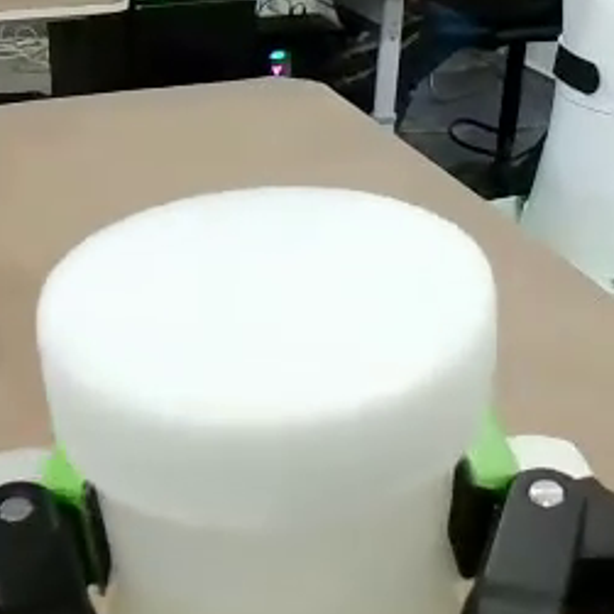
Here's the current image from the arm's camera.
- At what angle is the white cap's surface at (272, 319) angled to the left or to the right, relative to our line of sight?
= 2 degrees left
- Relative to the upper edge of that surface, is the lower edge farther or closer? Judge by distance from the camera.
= closer
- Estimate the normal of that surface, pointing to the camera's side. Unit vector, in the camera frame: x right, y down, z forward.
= [0.00, -0.84, -0.54]
